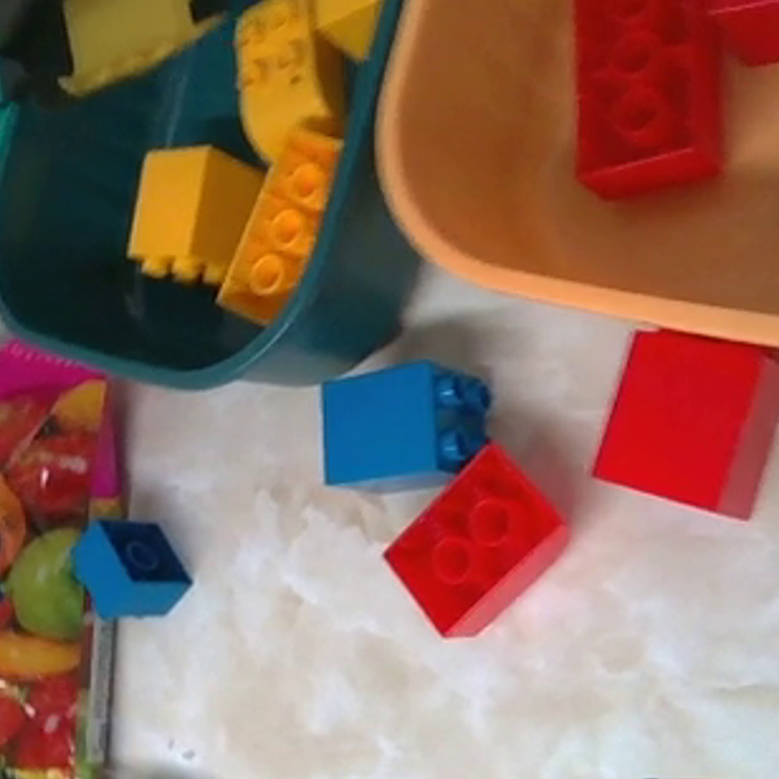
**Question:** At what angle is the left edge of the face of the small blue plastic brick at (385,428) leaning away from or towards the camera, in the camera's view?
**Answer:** 33° away from the camera

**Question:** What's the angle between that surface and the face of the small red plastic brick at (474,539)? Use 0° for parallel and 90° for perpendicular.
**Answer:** 5°

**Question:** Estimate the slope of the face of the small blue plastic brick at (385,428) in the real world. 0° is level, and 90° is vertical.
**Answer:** 1°

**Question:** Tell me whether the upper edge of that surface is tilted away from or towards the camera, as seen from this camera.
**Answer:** away from the camera

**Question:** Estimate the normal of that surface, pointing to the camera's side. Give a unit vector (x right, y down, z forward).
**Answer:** (-0.54, -0.15, -0.83)

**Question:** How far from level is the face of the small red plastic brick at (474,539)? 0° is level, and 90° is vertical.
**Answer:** 5°

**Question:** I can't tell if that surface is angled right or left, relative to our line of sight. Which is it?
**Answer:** left

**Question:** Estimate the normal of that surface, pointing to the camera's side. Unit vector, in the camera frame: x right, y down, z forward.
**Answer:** (-0.46, -0.12, -0.88)

